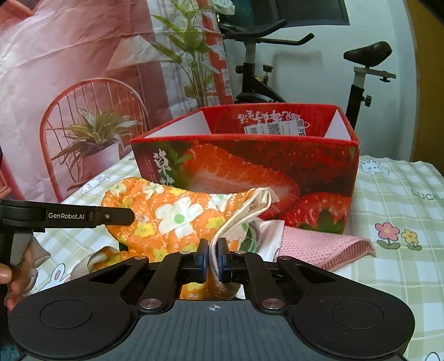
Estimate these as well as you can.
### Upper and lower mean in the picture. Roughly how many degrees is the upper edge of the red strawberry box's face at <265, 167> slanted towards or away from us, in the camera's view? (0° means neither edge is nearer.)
26° towards

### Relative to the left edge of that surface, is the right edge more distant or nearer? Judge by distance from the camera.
nearer

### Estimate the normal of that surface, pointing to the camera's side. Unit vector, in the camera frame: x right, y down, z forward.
(-0.43, 0.48, -0.77)

